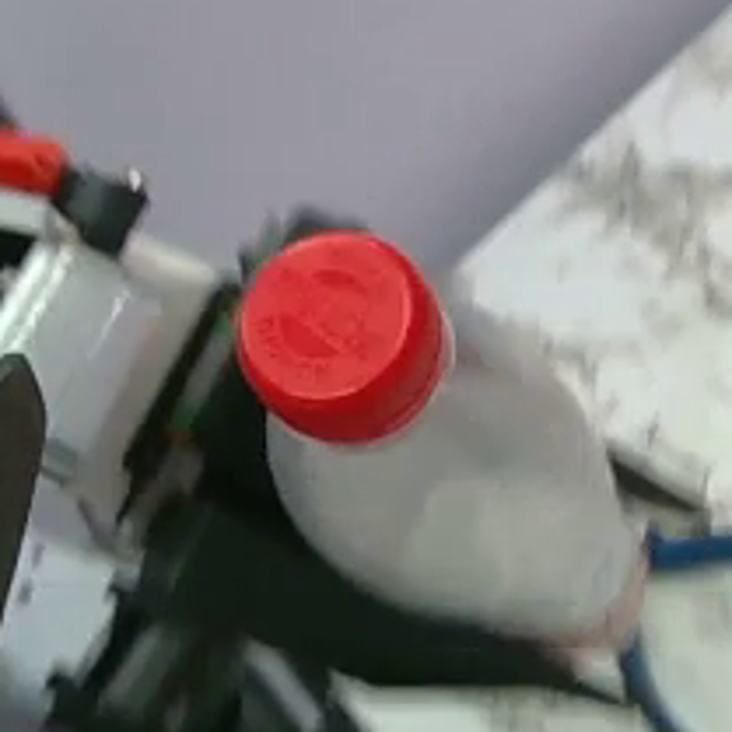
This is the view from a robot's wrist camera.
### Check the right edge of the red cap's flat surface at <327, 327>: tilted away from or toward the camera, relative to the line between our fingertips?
Toward the camera.

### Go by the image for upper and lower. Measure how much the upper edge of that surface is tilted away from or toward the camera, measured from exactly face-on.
Away from the camera by 17°.

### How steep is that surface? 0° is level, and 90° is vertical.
36°.

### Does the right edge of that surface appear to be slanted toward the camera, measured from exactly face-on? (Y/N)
Y

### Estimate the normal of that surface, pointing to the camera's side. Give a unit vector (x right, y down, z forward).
x=-0.24, y=-0.25, z=-0.94

